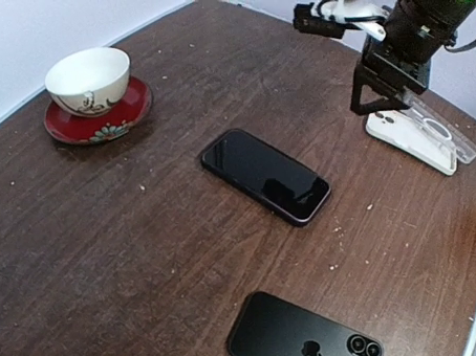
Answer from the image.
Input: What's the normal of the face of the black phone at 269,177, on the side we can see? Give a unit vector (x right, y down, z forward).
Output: x=0.07, y=-0.62, z=-0.78
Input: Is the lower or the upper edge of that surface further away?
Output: Upper
